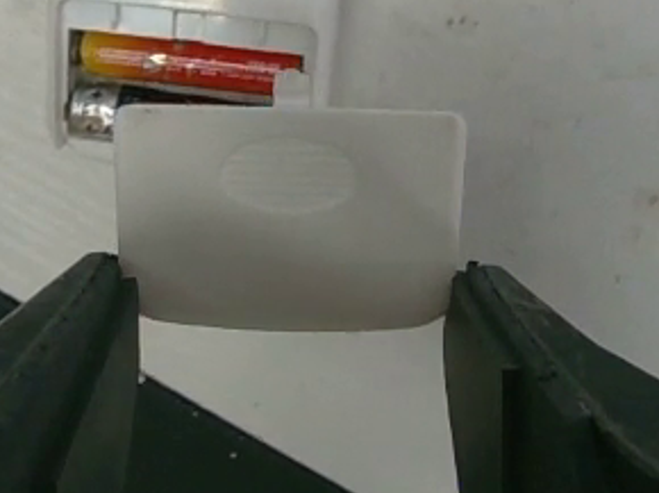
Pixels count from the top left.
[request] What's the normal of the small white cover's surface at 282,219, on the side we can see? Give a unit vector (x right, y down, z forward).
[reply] [0.02, 0.40, -0.92]
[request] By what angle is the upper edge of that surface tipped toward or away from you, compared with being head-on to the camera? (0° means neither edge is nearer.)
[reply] toward me by 22°
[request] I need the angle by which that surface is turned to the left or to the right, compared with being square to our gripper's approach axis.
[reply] 0°
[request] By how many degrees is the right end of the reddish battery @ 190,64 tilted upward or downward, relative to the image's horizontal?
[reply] downward by 6°
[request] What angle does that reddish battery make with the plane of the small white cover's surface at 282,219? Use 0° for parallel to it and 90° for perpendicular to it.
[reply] 6°
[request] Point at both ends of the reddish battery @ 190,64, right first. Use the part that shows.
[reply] 299,77 and 77,52
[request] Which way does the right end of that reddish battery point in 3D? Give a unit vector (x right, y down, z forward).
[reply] [0.99, 0.12, -0.03]
